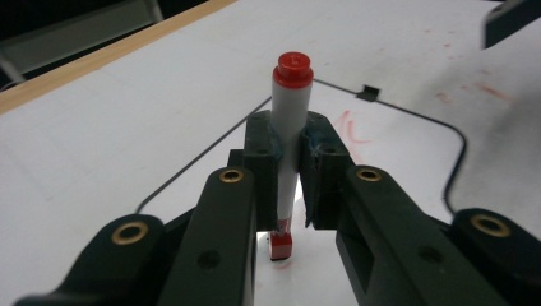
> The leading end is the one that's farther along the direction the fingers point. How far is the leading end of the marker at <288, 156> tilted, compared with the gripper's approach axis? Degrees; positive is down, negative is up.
74
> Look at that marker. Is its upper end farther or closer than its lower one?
closer
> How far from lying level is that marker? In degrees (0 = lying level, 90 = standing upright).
76 degrees
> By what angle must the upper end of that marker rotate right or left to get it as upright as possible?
turn it 5 degrees left
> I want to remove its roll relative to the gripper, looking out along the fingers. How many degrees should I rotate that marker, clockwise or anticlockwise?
turn it 1 degree anticlockwise
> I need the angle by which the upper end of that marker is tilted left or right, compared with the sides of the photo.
3 degrees right
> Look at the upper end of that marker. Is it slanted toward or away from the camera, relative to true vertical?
away
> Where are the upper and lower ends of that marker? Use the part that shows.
<293, 52> and <282, 260>
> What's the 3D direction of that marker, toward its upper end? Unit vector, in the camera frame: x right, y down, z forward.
(0.01, -0.83, -0.55)
